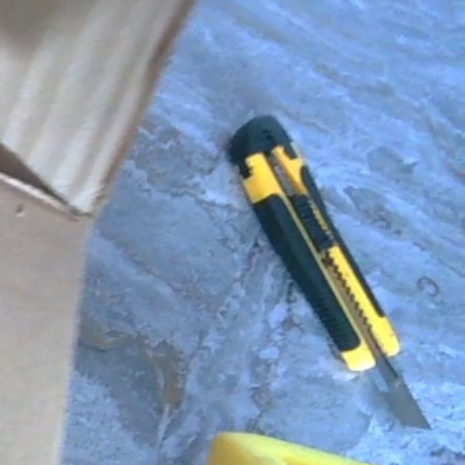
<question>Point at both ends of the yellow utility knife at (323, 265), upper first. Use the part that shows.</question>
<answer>(244, 123) and (413, 429)</answer>
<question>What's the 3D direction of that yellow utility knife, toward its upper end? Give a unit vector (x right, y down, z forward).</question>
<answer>[-0.43, -0.90, 0.02]</answer>
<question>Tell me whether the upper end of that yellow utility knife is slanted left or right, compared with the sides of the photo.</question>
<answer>Left.</answer>
